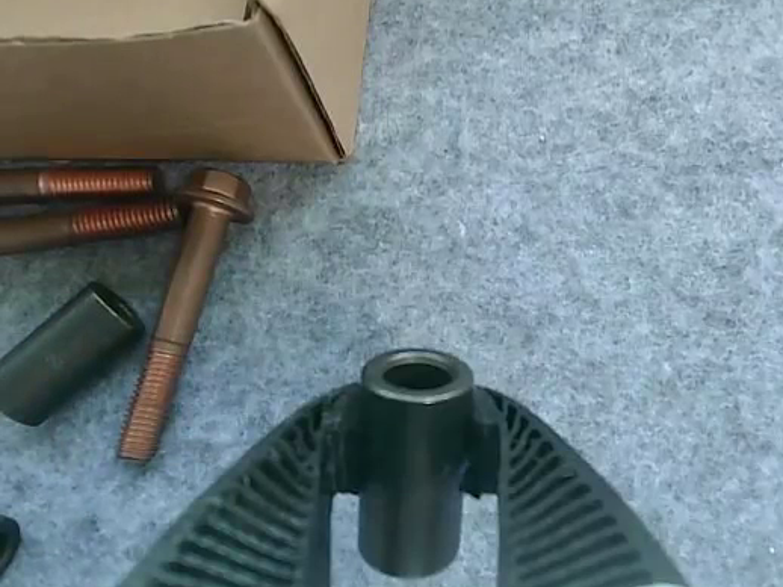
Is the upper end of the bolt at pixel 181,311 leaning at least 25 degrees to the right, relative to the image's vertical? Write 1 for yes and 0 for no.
0

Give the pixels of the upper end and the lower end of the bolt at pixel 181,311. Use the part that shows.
223,172 and 135,461

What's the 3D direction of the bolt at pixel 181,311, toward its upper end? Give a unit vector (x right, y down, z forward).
[0.22, -0.96, 0.16]

